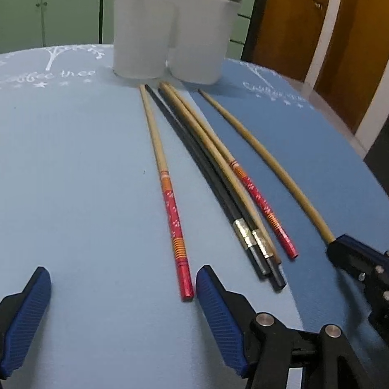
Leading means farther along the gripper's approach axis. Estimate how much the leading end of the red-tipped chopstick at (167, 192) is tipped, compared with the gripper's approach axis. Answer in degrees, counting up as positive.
34
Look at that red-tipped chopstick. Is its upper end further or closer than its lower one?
Further.
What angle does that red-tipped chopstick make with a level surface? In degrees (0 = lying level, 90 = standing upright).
1°.
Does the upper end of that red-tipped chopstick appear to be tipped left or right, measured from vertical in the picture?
Left.
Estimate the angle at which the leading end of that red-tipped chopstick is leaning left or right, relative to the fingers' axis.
Left by 3°.
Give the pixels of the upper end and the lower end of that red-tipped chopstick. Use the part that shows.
(141, 84) and (188, 301)
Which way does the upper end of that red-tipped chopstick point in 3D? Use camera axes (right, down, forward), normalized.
(-0.22, -0.74, 0.63)
